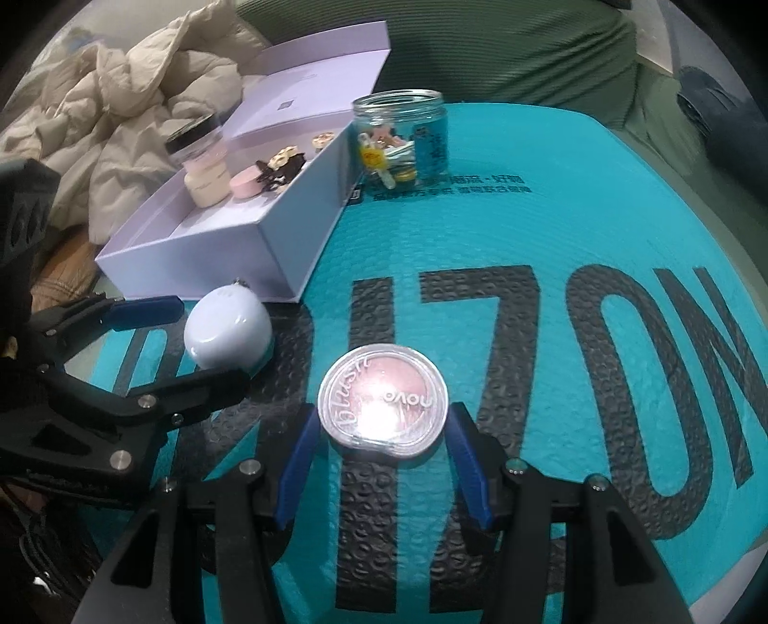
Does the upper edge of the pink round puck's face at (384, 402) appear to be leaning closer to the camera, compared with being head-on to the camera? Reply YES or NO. NO
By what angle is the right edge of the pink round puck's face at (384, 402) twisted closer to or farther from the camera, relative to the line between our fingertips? 6 degrees closer
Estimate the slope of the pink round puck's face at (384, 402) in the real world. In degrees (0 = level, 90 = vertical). 3 degrees
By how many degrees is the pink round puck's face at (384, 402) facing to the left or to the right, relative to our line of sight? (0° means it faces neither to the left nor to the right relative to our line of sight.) 5 degrees left
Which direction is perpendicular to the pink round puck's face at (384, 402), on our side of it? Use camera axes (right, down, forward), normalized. (-0.09, -0.60, -0.79)
